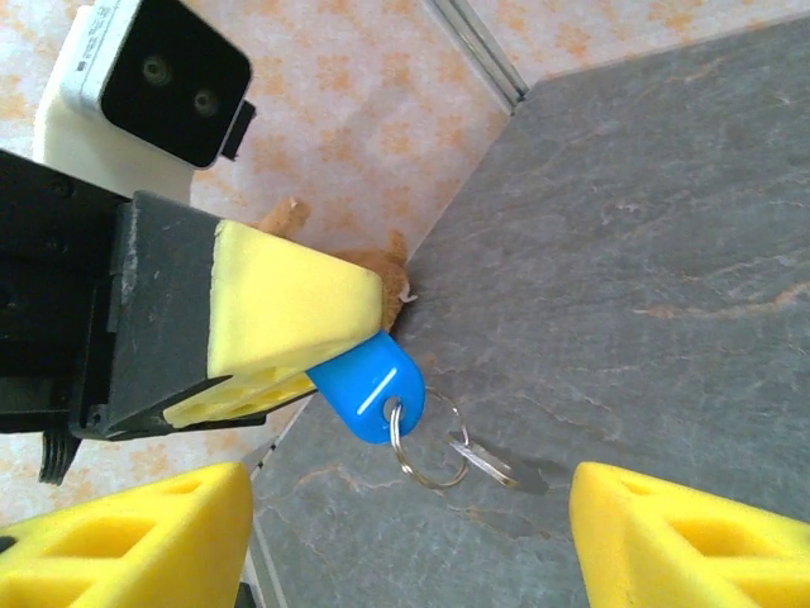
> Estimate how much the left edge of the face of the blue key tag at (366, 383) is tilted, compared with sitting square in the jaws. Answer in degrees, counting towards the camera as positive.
-23
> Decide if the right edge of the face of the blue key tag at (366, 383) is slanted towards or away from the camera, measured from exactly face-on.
Towards.
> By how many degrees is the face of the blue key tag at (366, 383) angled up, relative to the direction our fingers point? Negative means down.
39
